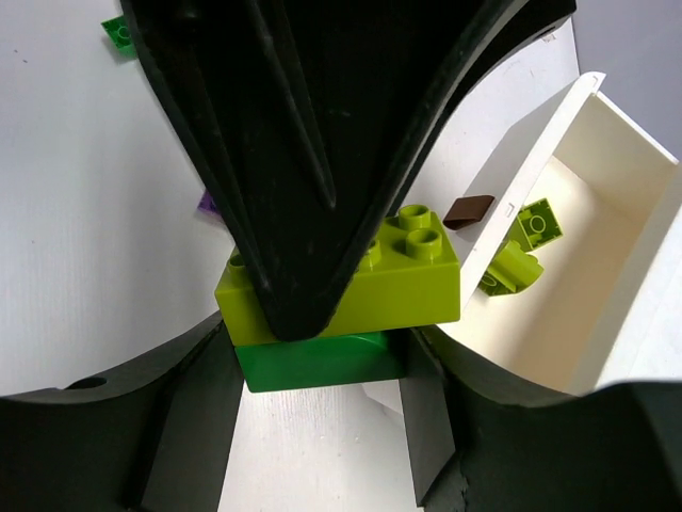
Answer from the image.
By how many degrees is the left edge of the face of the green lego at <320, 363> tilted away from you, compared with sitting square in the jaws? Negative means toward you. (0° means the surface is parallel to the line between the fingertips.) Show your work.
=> Normal (right, down, forward): x=0.01, y=0.54, z=-0.84
Line between the fingertips: x=1.00, y=0.01, z=0.00
Result: -1
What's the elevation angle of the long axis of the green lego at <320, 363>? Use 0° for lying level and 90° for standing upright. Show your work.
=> Ends: right <401, 354>; left <236, 372>
Axis, left to right (right, down, forward): x=0.99, y=-0.13, z=-0.07
Up: x=0.26, y=-0.14, z=-0.95
Result: 20°
